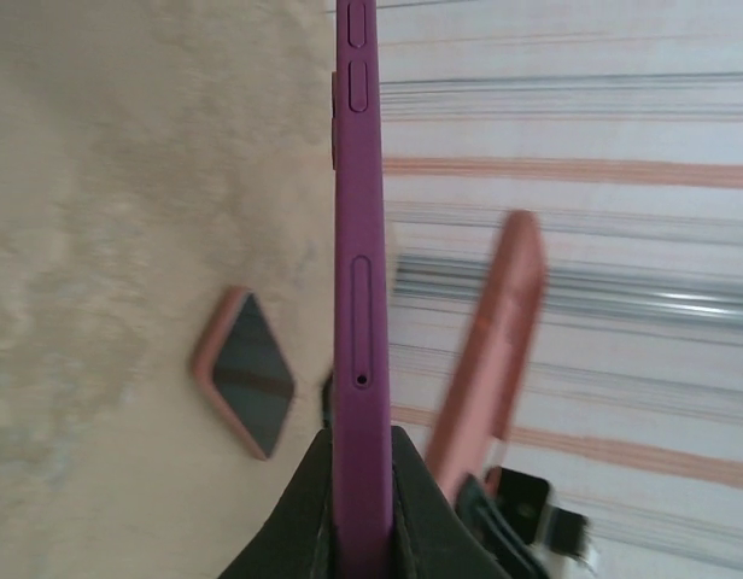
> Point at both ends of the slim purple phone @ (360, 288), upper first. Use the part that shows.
(356, 0) and (364, 578)
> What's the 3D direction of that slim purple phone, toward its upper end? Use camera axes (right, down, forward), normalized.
[-0.02, -0.95, 0.31]
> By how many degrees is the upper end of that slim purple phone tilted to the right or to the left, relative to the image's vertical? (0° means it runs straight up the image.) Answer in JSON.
{"direction": "left", "degrees": 1}
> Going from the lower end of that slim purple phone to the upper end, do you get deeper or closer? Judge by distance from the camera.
deeper
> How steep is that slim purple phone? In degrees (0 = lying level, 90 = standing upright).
12 degrees
